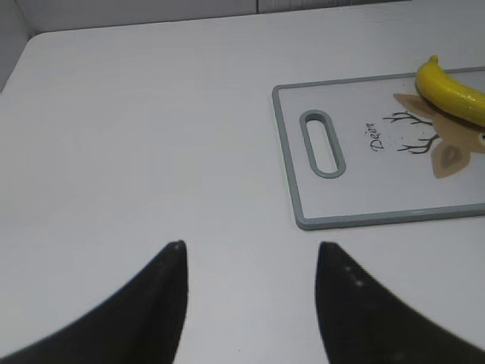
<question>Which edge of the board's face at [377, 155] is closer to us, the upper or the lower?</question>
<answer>Lower.</answer>
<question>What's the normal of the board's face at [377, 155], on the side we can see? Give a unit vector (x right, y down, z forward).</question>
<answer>[-0.06, -0.60, -0.80]</answer>
